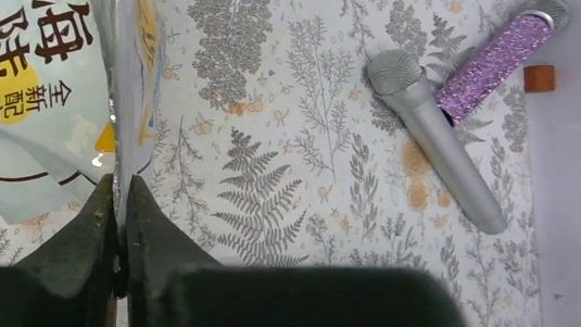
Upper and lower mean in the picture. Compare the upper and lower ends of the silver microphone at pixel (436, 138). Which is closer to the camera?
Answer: upper
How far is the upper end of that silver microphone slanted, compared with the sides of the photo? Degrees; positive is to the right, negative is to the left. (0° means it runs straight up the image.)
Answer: -32
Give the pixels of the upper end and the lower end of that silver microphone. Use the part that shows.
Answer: (382, 52) and (496, 234)
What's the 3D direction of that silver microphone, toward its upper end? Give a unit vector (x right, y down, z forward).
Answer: x=-0.51, y=-0.72, z=-0.47
